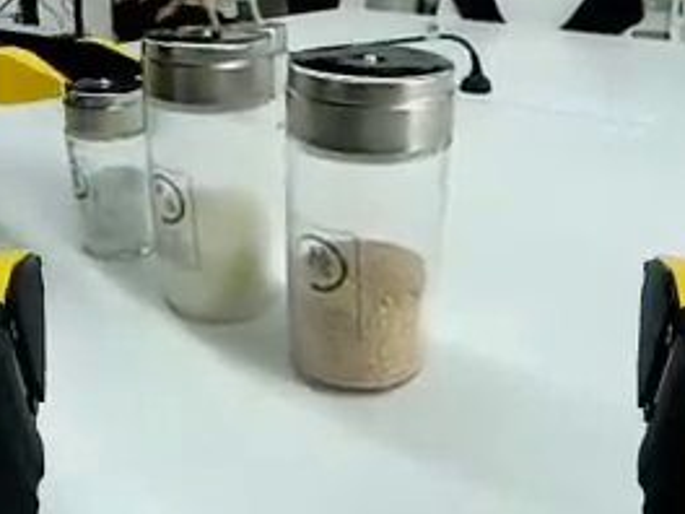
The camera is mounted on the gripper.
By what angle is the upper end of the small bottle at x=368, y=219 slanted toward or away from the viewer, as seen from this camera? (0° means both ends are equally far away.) Toward the viewer by 31°.
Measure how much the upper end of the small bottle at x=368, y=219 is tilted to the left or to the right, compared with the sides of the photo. To the right by 2°.
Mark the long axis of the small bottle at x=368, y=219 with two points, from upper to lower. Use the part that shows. x=374, y=46 and x=359, y=390
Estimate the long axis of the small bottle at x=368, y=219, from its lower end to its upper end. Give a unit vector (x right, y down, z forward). x=0.02, y=-0.85, z=-0.53
